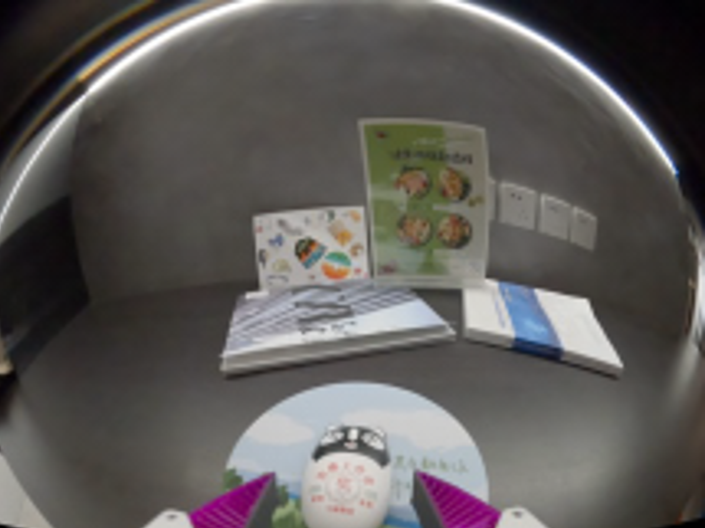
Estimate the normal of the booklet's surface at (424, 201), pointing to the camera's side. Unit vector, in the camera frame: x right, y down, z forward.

[-0.09, 0.28, -0.96]

